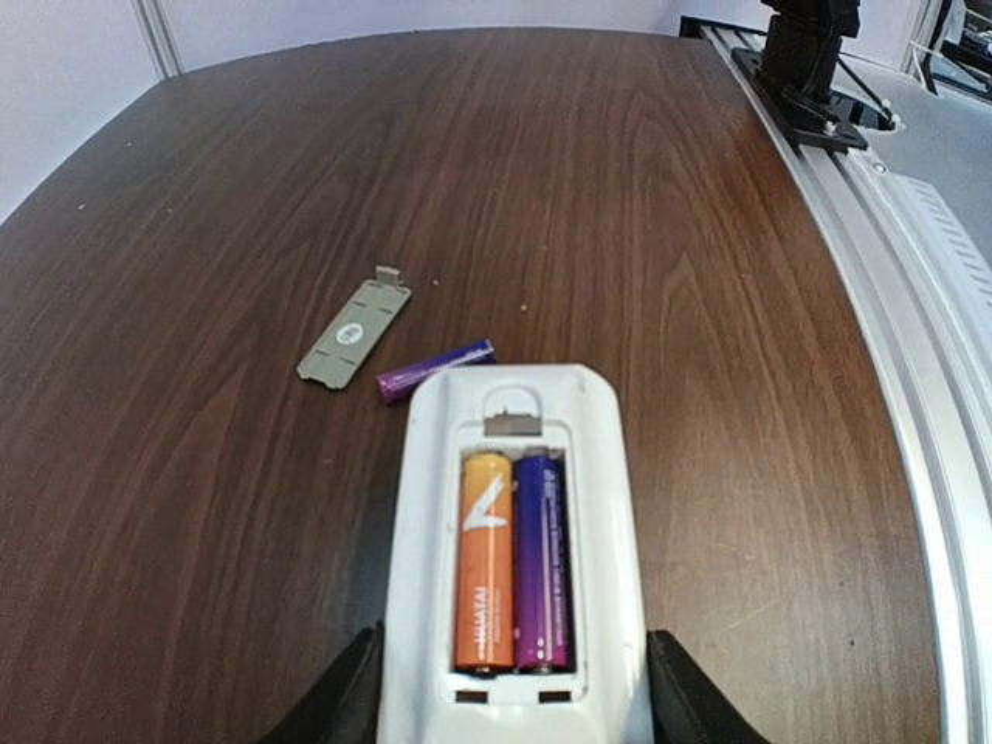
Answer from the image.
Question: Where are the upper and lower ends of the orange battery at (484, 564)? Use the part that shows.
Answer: (489, 454) and (480, 673)

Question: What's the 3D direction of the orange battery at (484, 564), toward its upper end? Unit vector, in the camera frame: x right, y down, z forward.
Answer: (0.03, -0.75, 0.66)

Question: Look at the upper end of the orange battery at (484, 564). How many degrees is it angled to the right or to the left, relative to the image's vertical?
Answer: 2 degrees to the right

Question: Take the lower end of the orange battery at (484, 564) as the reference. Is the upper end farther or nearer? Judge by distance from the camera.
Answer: Farther

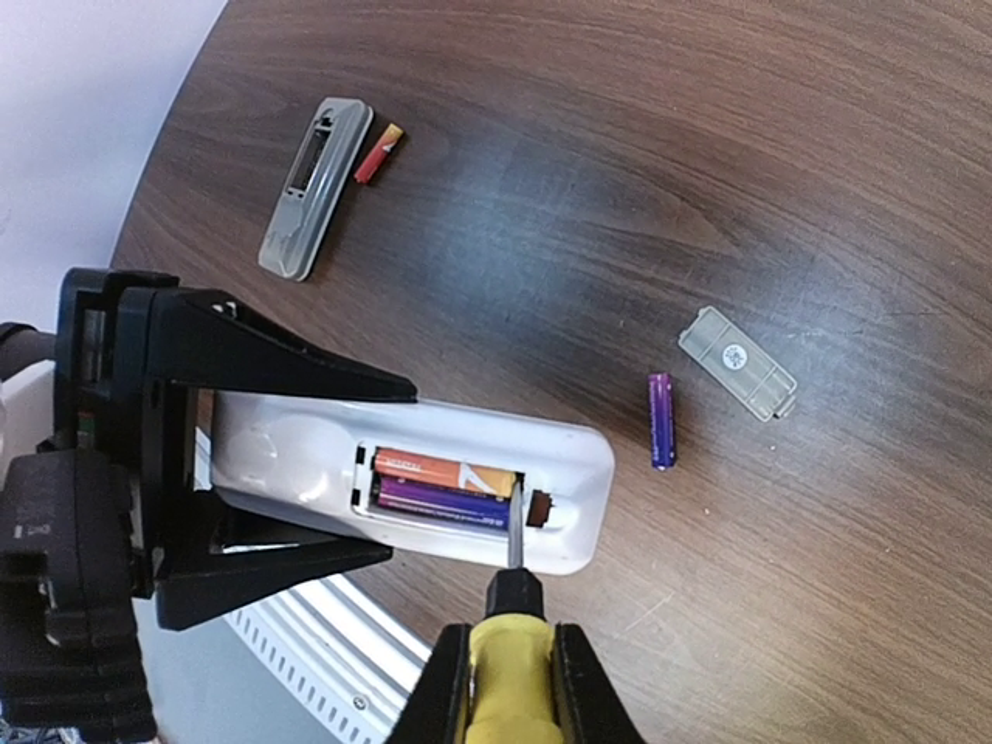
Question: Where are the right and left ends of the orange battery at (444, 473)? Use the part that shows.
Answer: (515, 485) and (374, 459)

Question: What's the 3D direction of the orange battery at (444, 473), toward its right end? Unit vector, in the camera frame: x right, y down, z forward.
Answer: (0.98, 0.19, 0.06)

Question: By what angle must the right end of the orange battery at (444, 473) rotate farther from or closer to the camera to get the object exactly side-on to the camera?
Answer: 0 degrees

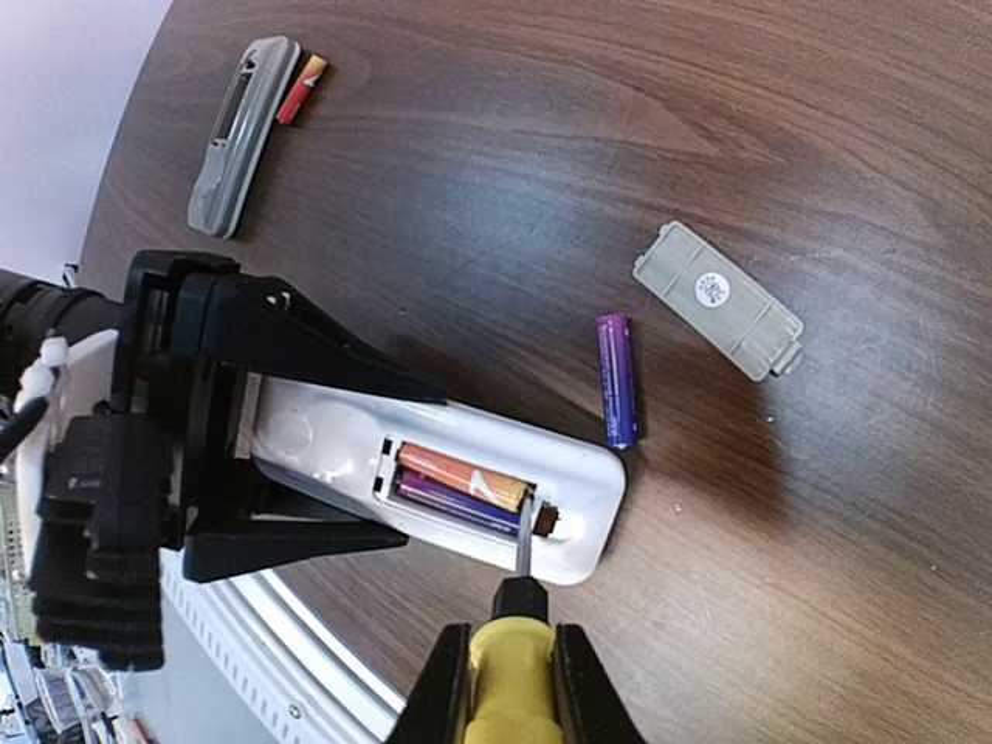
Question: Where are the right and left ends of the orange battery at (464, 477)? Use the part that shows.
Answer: (529, 500) and (399, 452)

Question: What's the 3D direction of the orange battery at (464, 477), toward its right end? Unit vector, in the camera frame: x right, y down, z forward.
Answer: (0.94, 0.33, -0.12)

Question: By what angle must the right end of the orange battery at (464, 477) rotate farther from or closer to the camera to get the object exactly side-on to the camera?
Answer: Turn it 6 degrees farther from the camera

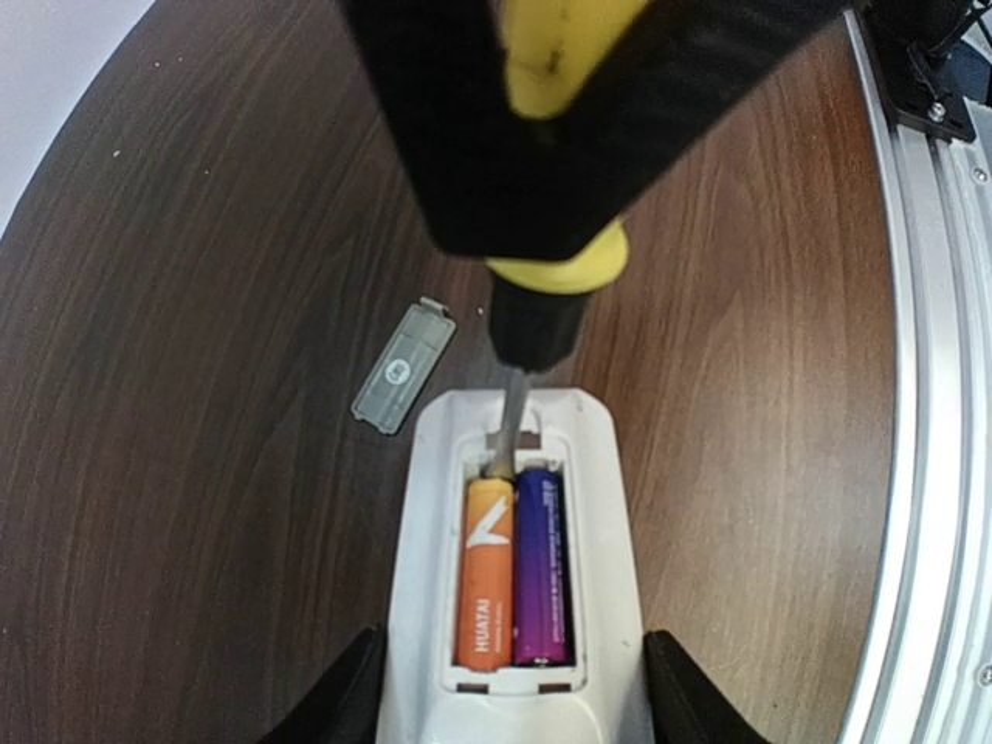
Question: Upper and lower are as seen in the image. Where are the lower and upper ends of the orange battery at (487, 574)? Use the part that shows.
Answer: (484, 670) and (490, 479)

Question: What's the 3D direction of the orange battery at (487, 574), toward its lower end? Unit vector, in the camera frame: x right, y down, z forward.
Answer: (-0.02, 0.66, -0.75)

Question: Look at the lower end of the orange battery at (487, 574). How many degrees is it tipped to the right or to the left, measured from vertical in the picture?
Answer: 2 degrees to the left

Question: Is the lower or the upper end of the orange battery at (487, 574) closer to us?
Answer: The lower end

